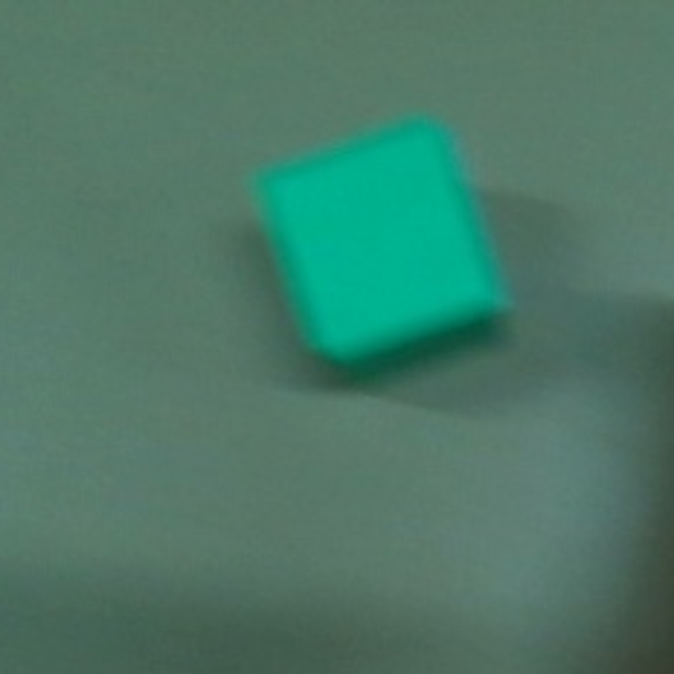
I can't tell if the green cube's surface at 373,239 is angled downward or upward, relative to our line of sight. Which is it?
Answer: up
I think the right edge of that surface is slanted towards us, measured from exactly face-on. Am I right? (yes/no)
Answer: yes
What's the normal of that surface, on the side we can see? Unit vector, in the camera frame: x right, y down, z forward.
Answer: x=-0.22, y=-0.14, z=-0.97
